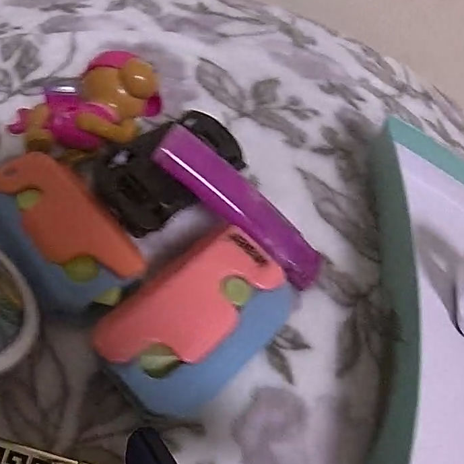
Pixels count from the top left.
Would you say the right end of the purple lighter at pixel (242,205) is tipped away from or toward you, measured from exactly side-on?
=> away
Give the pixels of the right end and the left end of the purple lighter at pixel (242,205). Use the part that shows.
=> (317,278) and (161,140)
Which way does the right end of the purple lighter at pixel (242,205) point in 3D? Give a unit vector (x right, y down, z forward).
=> x=0.74, y=0.61, z=0.27
